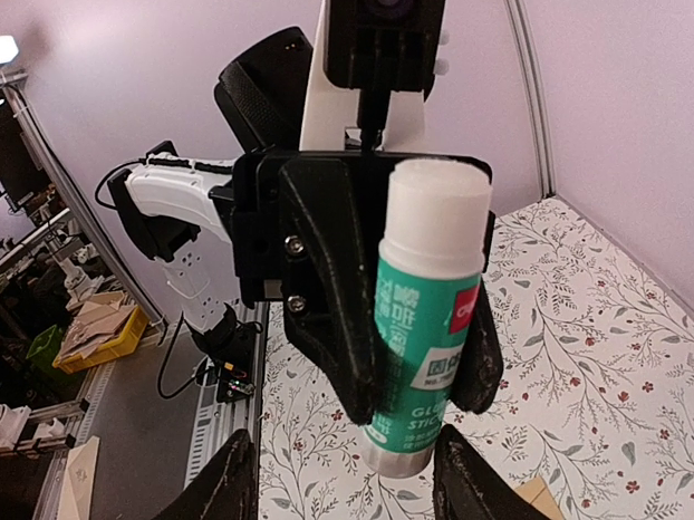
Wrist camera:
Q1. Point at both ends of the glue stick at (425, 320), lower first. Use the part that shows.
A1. (392, 478) and (446, 160)

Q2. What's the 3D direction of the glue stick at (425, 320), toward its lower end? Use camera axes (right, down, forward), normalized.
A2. x=-0.04, y=0.92, z=0.39

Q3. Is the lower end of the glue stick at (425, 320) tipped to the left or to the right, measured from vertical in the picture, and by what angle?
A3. Left by 10°.

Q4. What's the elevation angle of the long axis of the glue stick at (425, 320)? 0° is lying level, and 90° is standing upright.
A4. 65°.

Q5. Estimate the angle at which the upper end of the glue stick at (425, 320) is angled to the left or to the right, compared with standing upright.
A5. Right by 23°.

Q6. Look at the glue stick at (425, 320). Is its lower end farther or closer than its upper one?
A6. Farther.

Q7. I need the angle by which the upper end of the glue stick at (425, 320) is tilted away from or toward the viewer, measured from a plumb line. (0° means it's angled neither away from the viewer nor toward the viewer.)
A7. Away by 9°.

